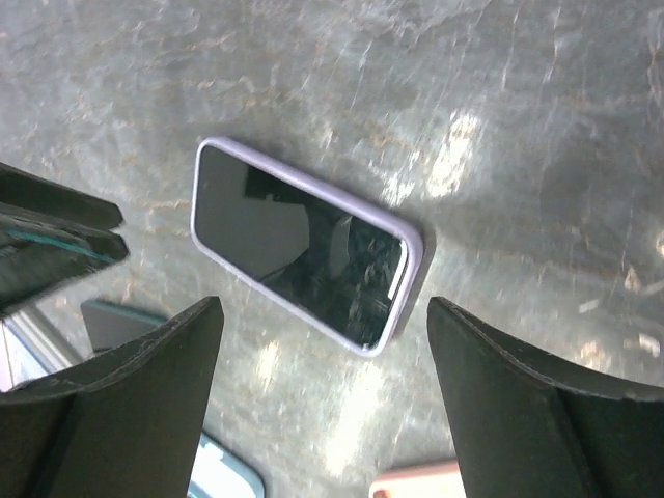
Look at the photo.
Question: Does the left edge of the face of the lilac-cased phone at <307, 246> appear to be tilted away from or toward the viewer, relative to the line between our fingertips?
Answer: Away

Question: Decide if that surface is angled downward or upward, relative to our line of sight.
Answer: Down

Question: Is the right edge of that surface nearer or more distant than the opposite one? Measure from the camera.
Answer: Nearer

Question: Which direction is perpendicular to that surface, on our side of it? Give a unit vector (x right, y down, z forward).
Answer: x=-0.56, y=0.27, z=-0.78

